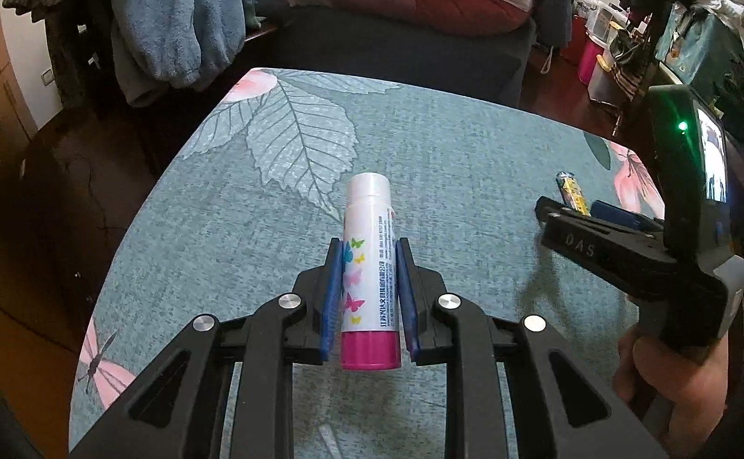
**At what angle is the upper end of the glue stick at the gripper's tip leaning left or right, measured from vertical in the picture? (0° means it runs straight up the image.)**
1 degree left

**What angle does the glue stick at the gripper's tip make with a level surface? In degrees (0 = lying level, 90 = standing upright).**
3 degrees

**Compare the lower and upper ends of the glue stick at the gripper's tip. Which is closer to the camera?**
lower

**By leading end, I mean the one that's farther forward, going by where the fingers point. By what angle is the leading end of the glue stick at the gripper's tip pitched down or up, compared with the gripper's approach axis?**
35 degrees up

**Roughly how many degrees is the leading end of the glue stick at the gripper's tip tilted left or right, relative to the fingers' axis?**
1 degree left

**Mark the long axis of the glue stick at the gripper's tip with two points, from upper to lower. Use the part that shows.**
368,172 and 371,370

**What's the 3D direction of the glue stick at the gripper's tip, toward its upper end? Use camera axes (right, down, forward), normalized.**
[-0.02, -0.88, 0.48]

